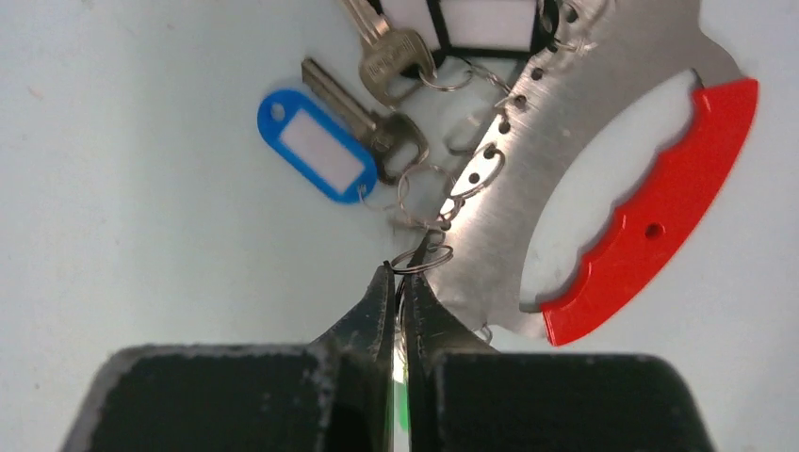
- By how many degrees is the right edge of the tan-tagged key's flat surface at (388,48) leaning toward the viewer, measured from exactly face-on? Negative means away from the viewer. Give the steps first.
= Normal (right, down, forward): [-0.10, 0.24, -0.96]
Result: 7
